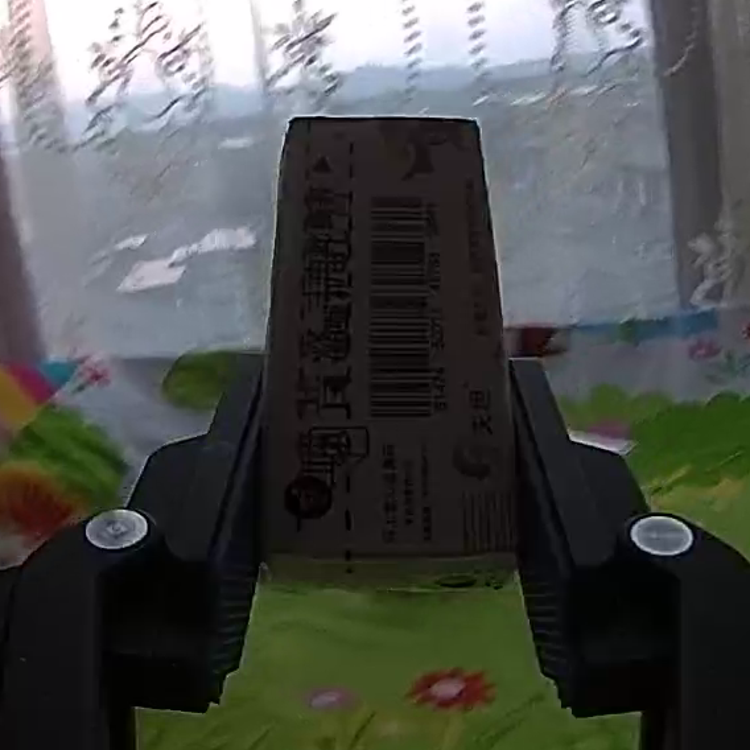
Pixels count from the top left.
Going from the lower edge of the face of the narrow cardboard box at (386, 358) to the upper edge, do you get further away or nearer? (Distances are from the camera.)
further away
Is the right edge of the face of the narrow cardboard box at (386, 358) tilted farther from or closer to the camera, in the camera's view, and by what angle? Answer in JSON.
{"direction": "closer", "degrees": 1}
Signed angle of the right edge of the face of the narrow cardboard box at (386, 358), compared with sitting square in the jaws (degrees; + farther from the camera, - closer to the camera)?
-1
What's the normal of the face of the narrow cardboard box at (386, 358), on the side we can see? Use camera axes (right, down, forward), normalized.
x=-0.02, y=-0.42, z=-0.91
